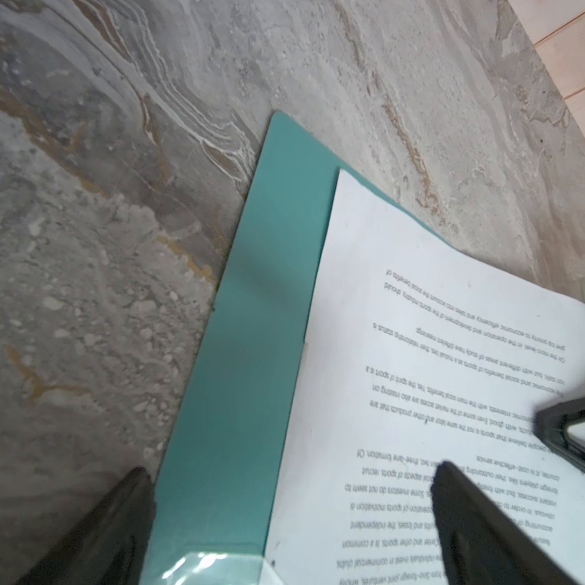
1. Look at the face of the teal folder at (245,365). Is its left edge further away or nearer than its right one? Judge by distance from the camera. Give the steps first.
Normal (right, down, forward): (0.56, -0.11, -0.82)
Result: Nearer
